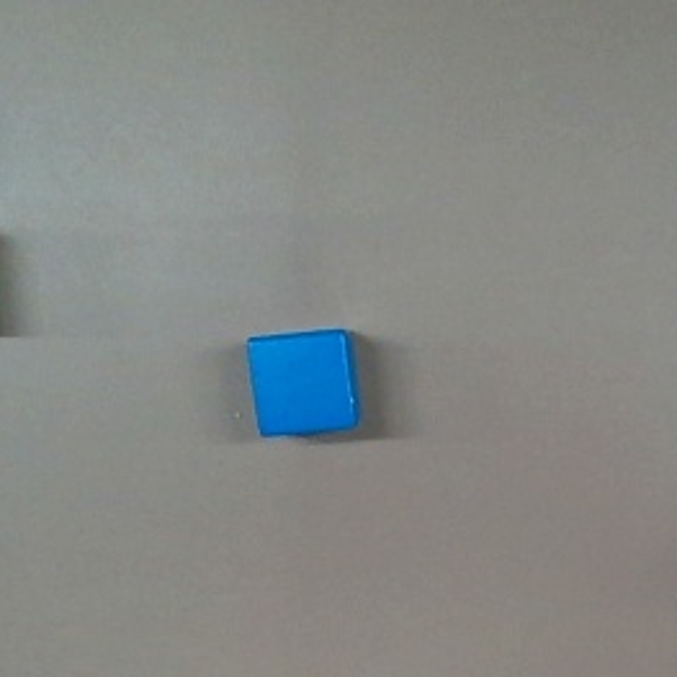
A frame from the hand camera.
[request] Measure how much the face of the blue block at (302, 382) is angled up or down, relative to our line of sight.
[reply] Down by 3°.
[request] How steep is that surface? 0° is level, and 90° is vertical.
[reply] 2°.
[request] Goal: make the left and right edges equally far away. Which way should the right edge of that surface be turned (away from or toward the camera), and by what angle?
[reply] Turn it away from the camera by 10°.
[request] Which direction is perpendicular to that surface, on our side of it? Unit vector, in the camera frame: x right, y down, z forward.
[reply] (-0.15, 0.01, -0.99)
